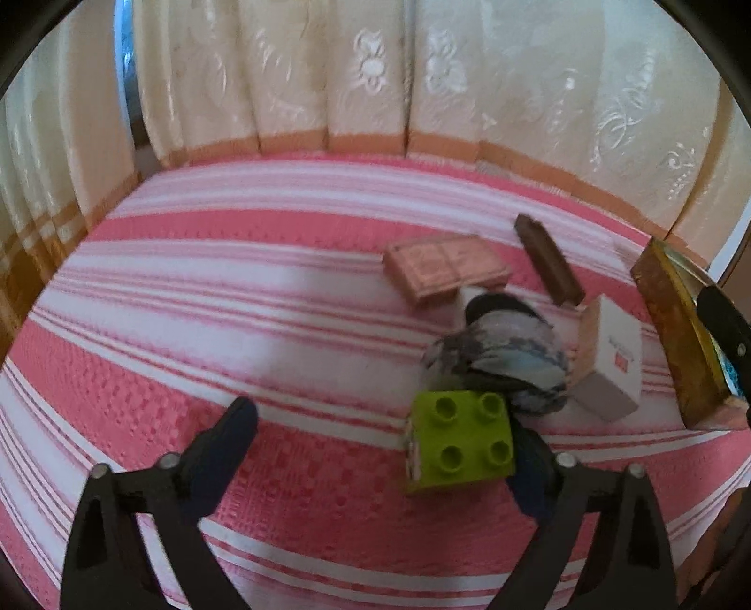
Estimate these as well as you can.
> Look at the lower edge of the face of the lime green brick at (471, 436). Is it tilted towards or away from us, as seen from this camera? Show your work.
Normal (right, down, forward): (0.05, -0.58, -0.82)
Result: Towards
